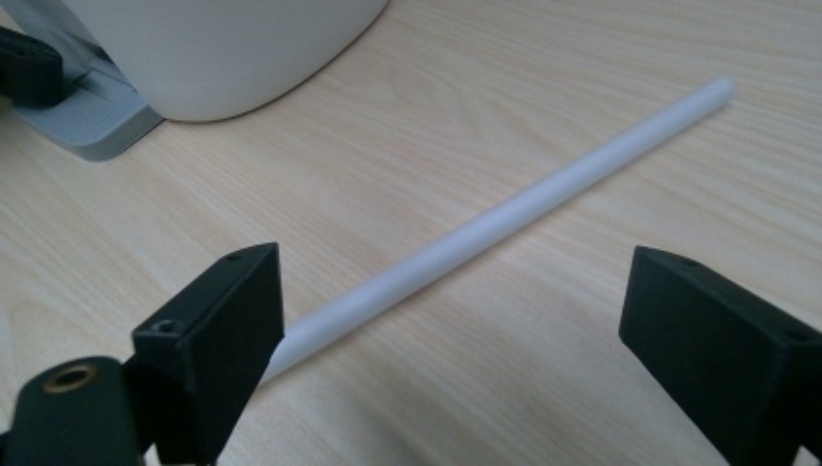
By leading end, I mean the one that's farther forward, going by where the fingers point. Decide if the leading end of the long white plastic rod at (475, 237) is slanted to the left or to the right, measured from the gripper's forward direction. To the right
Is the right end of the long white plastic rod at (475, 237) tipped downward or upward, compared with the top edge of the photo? Upward
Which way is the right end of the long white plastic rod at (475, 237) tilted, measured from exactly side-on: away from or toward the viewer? Away from the viewer
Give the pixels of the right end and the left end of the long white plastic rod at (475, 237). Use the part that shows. (731, 84) and (255, 367)
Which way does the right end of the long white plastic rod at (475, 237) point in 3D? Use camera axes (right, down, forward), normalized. [0.84, -0.47, 0.26]
